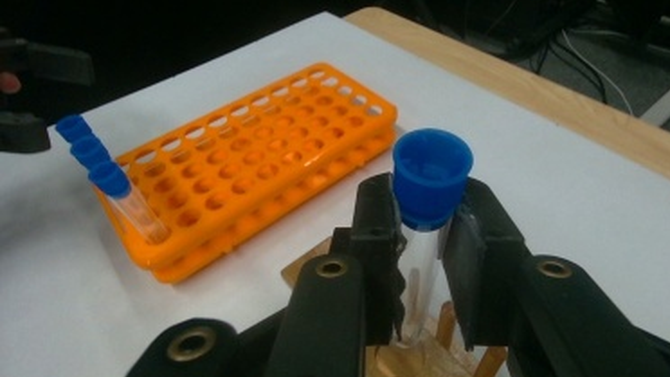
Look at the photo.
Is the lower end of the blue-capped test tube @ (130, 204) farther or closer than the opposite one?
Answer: farther
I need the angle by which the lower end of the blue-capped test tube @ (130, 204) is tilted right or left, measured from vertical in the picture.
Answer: 39 degrees right
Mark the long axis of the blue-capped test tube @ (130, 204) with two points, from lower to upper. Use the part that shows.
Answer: (161, 242) and (98, 164)
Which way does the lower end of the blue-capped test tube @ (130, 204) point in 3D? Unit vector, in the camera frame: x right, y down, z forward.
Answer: x=0.06, y=0.61, z=0.79
